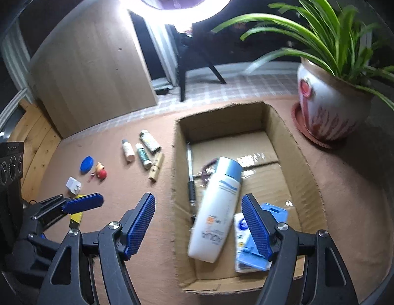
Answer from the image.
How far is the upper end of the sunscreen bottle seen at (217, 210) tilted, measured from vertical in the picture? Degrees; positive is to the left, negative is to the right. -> -17
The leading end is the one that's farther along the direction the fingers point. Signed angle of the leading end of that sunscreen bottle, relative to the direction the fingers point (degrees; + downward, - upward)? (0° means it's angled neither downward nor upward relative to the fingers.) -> -43
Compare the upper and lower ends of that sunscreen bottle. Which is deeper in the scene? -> Upper.
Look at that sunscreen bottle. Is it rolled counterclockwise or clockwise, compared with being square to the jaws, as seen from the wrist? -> CW.
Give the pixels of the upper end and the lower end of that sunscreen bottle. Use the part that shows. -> (231, 158) and (199, 260)
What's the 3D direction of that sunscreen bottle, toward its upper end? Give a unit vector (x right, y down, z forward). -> [0.32, -0.79, 0.51]
